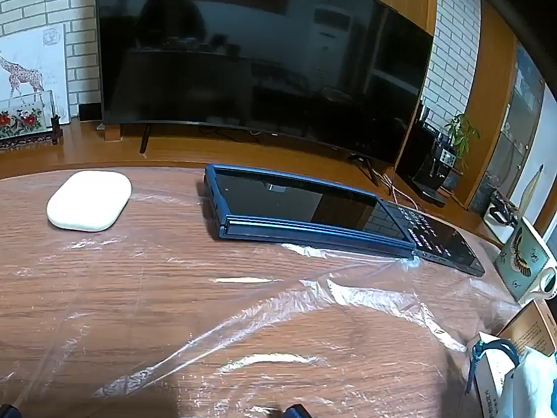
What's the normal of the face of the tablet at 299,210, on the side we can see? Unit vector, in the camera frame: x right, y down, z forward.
(0.31, -0.80, -0.51)
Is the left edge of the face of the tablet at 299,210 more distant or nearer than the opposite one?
Nearer.
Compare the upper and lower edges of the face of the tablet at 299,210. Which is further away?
The upper edge.
